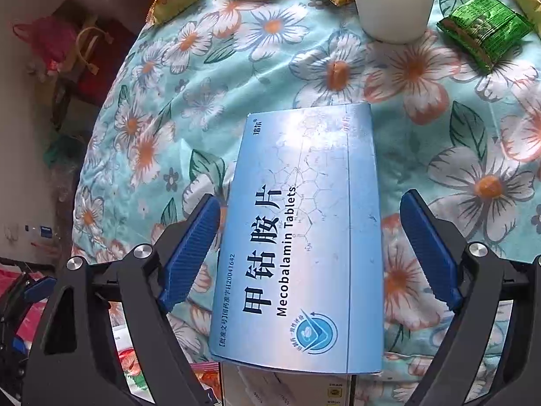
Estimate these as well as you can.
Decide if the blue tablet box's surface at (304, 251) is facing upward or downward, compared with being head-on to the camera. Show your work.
Normal (right, down, forward): (-0.30, -0.37, -0.88)
Result: Upward.
